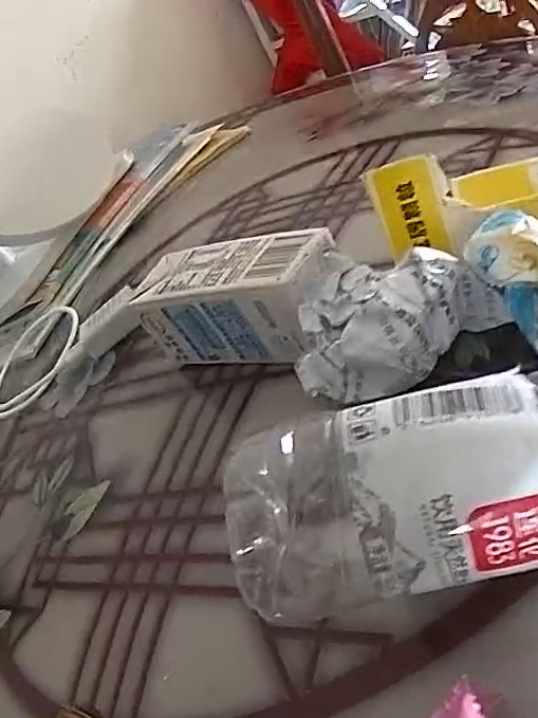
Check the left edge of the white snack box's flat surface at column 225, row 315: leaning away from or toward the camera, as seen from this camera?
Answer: away from the camera
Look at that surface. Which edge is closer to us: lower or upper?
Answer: the upper edge
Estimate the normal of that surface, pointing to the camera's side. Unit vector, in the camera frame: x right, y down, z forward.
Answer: x=-0.47, y=0.73, z=-0.49
